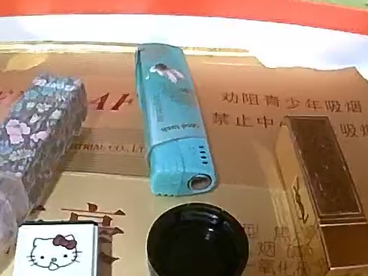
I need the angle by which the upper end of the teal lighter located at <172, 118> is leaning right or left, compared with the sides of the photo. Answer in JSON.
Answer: {"direction": "left", "degrees": 12}
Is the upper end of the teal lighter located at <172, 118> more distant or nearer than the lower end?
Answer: more distant
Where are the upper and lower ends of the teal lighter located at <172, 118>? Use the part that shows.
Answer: <153, 41> and <187, 196>
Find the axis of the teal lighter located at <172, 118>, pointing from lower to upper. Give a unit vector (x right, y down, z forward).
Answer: x=-0.15, y=-0.68, z=0.72
